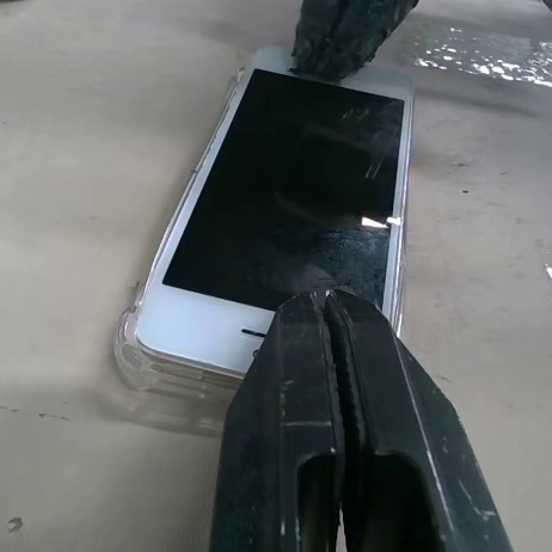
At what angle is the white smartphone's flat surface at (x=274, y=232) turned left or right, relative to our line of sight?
7 degrees right
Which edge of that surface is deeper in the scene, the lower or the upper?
upper
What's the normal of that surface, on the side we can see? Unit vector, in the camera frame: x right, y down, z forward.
x=0.10, y=-0.59, z=-0.80
